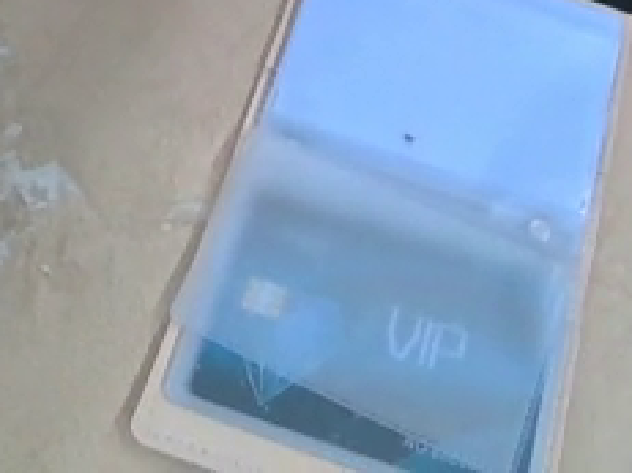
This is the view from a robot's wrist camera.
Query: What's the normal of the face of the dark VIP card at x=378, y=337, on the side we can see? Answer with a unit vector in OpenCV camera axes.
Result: x=0.01, y=-0.20, z=-0.98
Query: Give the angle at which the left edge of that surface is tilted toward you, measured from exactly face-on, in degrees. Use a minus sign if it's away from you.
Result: 3
